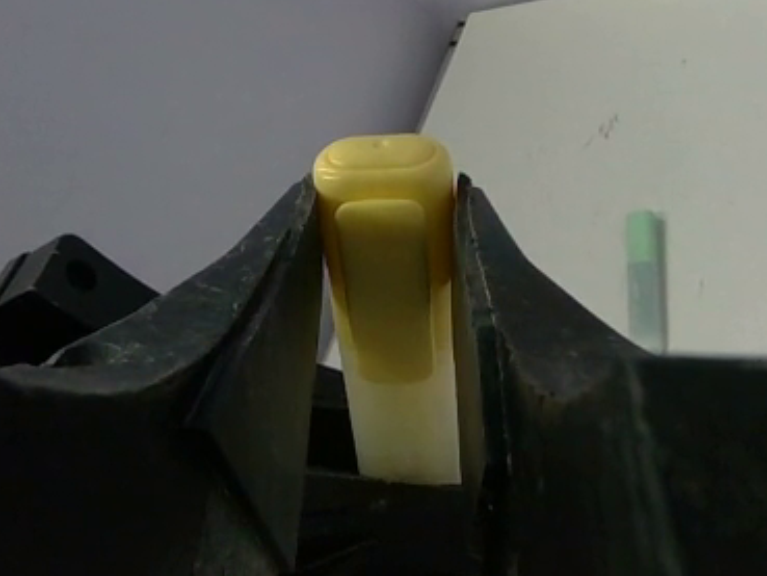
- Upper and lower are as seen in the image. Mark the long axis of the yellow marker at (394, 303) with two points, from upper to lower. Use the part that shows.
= (385, 135) and (404, 486)
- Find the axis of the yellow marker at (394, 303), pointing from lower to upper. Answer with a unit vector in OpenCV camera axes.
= x=-0.05, y=-0.75, z=-0.66
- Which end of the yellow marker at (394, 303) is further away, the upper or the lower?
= Lower.
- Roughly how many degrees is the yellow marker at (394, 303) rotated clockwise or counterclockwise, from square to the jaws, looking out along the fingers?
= 1° counterclockwise.
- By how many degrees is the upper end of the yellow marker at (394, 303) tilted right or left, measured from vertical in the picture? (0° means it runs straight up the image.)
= 3° left.
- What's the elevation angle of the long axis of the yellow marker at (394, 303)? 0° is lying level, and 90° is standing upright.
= 49°.
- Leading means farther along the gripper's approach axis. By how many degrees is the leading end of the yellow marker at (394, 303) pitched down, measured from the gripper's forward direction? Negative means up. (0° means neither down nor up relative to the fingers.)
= -69
